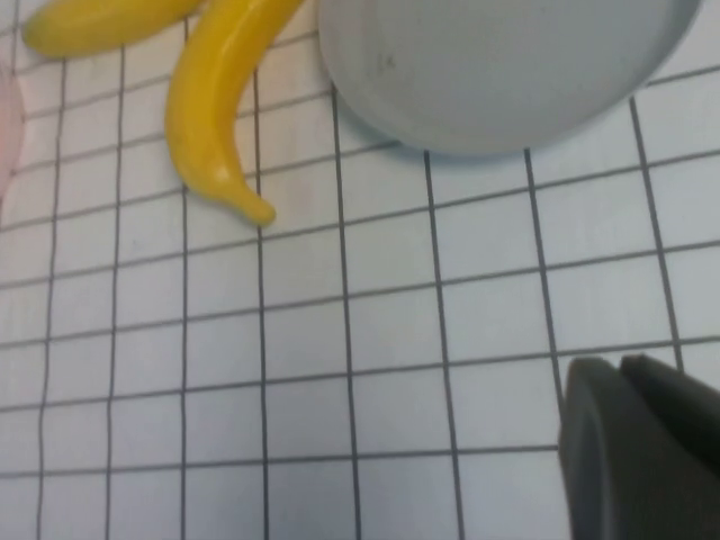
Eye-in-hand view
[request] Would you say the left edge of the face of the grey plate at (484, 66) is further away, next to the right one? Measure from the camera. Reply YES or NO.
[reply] YES
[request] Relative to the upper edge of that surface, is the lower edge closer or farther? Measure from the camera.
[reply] Closer.
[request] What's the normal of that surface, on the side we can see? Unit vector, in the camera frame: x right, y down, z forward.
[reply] [-0.37, -0.26, -0.89]
